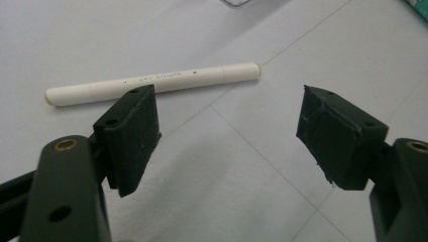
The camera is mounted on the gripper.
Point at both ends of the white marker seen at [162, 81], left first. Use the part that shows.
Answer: [45, 97] and [261, 69]
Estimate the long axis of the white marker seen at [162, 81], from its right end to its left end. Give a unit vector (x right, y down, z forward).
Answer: [-0.98, 0.15, -0.12]
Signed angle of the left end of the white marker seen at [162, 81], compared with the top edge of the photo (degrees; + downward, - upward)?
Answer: 7
